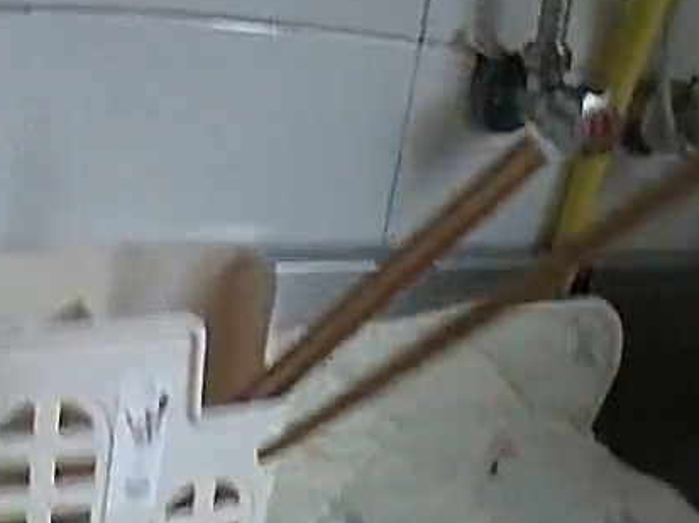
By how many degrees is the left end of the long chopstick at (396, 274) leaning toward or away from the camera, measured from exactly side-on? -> away from the camera by 11 deg
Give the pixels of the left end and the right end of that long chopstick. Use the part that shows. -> (247, 406) and (545, 143)
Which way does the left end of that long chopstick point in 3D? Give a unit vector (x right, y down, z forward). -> x=-0.72, y=0.66, z=0.21
